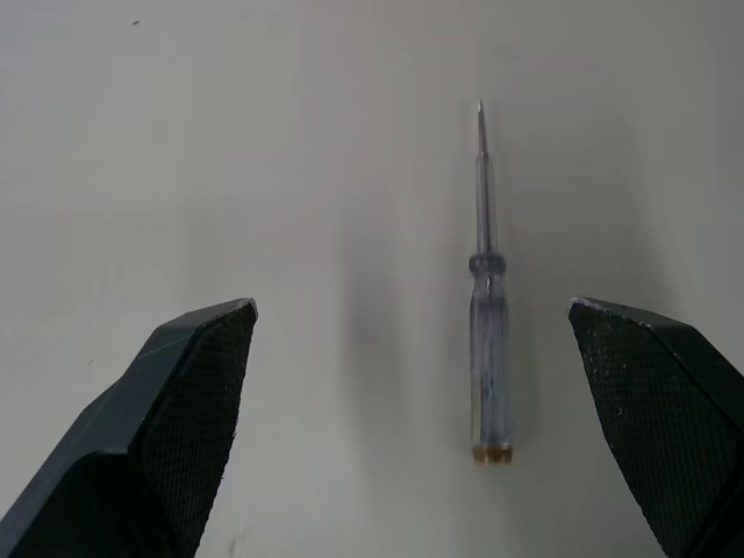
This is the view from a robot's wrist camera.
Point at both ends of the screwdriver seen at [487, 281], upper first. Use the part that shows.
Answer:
[479, 101] and [494, 462]
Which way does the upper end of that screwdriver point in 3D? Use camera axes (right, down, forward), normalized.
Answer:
(0.03, -0.96, 0.29)
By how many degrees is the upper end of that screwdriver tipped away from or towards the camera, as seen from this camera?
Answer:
19 deg away
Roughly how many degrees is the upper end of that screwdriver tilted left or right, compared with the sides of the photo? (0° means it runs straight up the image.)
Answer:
2 deg left
